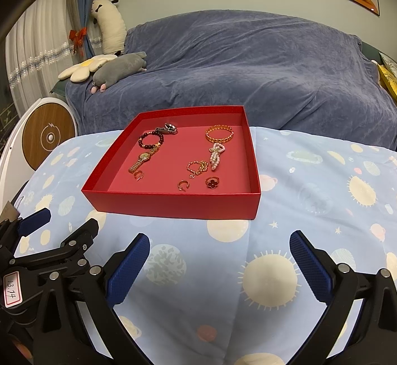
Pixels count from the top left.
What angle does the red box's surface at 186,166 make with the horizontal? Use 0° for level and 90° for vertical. 1°.
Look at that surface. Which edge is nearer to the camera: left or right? Right.
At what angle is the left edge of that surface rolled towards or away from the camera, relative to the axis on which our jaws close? 2° away.
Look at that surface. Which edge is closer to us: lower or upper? Lower.
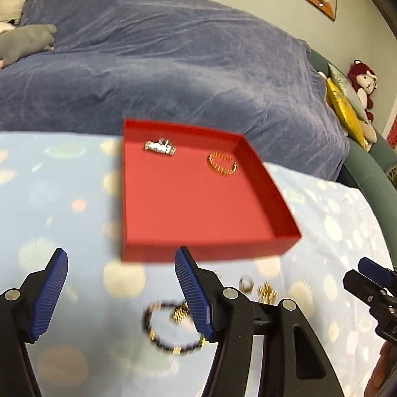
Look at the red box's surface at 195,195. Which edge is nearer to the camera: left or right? Left.
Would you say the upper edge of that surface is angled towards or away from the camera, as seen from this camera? Away.
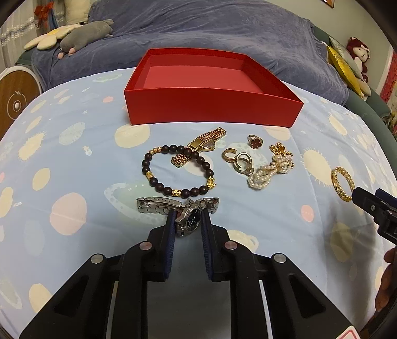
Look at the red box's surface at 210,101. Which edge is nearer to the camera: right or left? Left.
